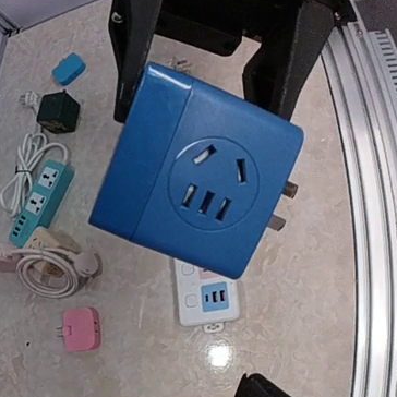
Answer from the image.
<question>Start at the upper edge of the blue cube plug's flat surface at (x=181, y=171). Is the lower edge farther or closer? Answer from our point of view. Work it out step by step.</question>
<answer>Normal (right, down, forward): [0.17, 0.24, -0.96]
Result: Farther.</answer>
